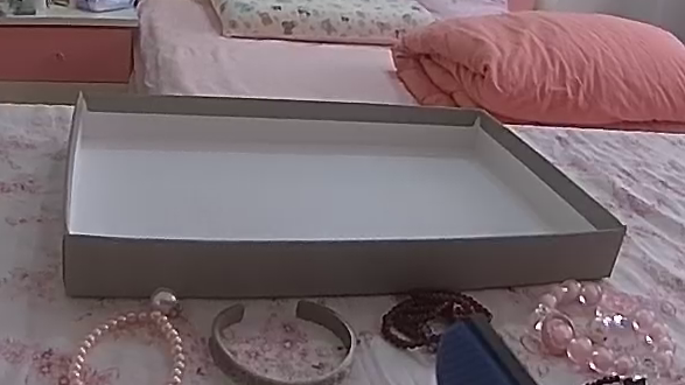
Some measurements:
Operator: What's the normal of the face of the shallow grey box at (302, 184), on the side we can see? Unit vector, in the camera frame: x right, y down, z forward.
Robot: x=0.17, y=-0.88, z=-0.44
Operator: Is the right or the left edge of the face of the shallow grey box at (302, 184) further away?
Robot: The right edge.
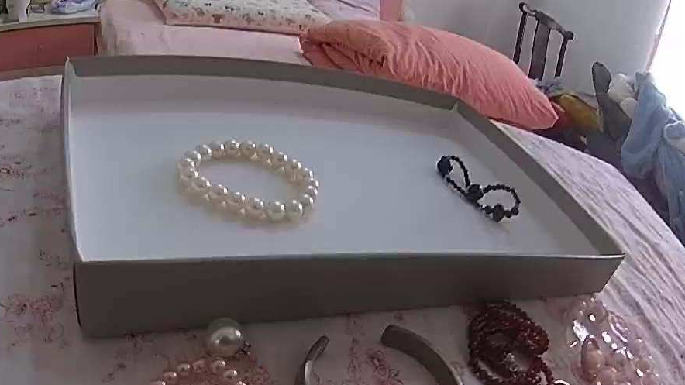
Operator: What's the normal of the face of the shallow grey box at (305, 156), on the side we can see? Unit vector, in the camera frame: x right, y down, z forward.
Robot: x=0.31, y=-0.81, z=-0.49
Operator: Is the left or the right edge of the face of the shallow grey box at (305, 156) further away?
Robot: The right edge.
